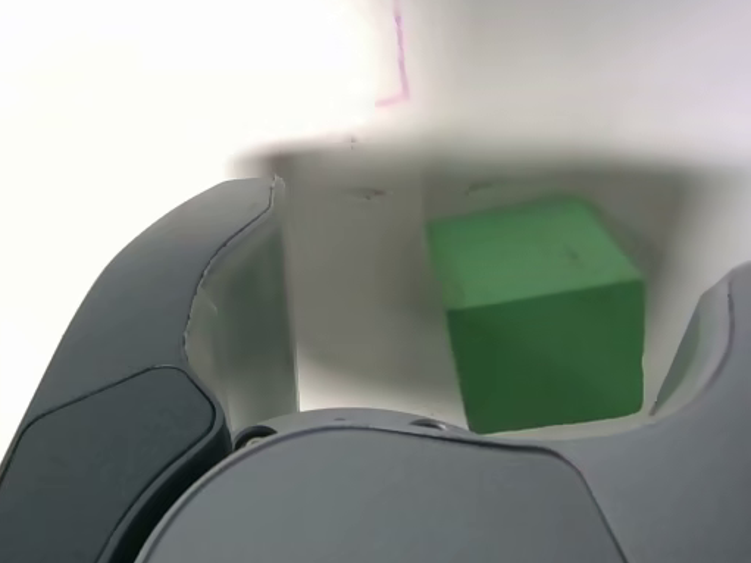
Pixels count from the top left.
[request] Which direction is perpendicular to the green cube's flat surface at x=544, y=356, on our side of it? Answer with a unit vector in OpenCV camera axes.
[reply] [0.06, 0.45, -0.89]
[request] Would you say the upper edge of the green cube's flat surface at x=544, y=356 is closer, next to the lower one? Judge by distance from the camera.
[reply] yes
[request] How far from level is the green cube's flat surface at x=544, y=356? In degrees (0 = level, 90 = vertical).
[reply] 8°
